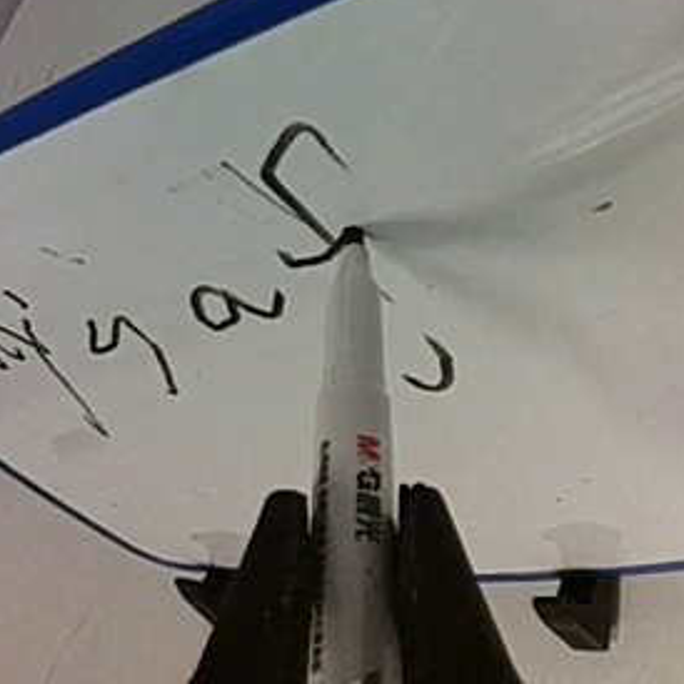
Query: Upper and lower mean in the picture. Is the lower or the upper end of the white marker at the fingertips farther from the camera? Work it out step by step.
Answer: Ends: upper 351,238; lower 354,683
Axis, lower to upper (right, down, forward): x=0.01, y=-0.62, z=0.78
Result: Upper.
